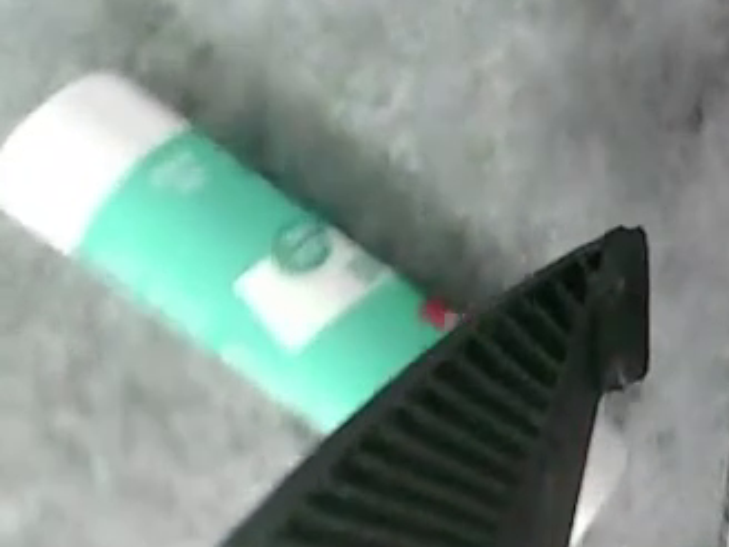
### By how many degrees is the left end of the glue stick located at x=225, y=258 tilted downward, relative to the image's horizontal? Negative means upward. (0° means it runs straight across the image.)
-35

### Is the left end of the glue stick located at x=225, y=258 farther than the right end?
Yes

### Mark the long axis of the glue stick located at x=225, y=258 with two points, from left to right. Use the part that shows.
x=25, y=119 and x=404, y=382

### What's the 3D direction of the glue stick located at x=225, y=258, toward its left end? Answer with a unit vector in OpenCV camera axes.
(-0.80, -0.59, 0.11)

